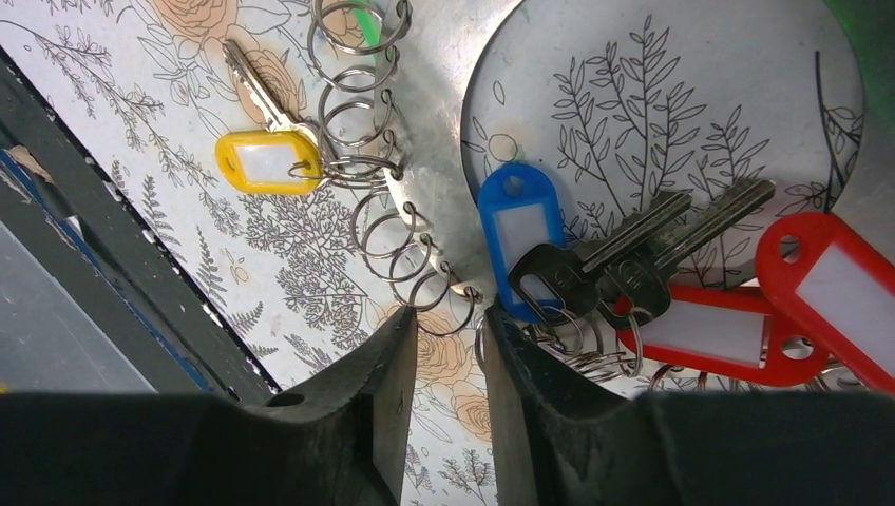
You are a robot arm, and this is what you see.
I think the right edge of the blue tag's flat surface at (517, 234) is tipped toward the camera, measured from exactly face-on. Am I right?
yes

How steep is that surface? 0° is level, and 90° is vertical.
11 deg

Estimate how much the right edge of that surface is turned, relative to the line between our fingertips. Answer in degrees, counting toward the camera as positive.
17

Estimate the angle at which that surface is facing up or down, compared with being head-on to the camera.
19 deg down

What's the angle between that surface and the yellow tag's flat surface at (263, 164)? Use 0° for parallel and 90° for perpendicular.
10 deg

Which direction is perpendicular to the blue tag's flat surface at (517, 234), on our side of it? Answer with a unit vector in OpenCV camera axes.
(-0.31, 0.35, -0.88)

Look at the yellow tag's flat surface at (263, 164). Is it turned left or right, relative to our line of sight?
left

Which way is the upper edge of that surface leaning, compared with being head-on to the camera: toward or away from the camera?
toward

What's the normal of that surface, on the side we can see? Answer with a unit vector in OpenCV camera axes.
(-0.42, 0.45, -0.79)

